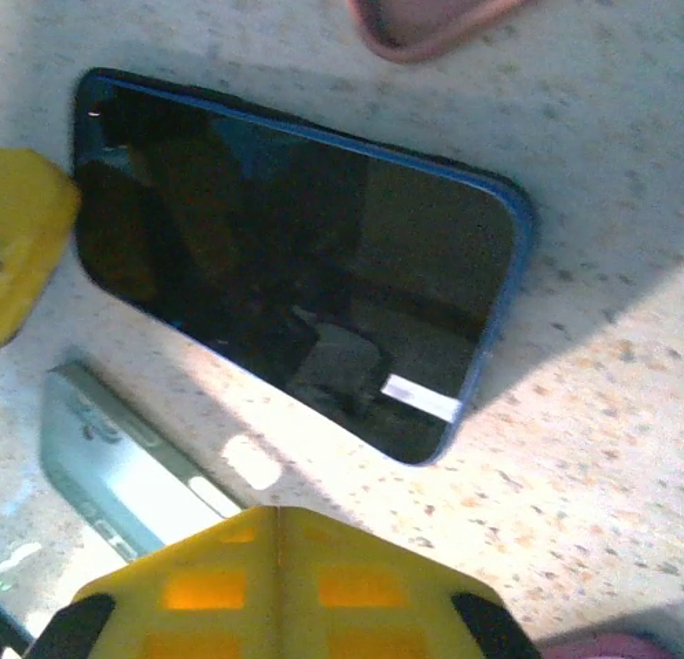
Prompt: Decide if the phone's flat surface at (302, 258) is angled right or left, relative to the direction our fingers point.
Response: left

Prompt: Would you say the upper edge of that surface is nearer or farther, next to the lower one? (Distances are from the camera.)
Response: nearer

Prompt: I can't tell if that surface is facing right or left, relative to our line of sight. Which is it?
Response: left

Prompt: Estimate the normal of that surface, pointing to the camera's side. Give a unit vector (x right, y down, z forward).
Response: x=-0.47, y=0.30, z=-0.83

